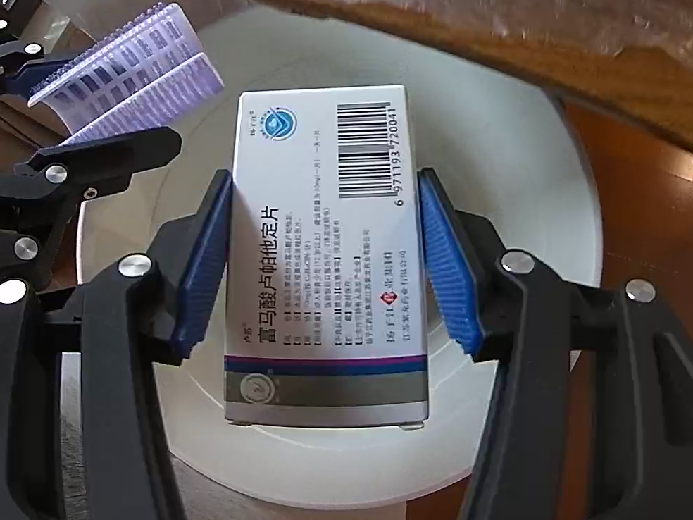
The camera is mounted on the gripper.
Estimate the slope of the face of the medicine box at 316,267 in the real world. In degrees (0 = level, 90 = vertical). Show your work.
Normal (right, down, forward): [-0.03, -0.16, -0.99]
Up: [-0.22, -0.06, -0.97]
Result: 12 degrees

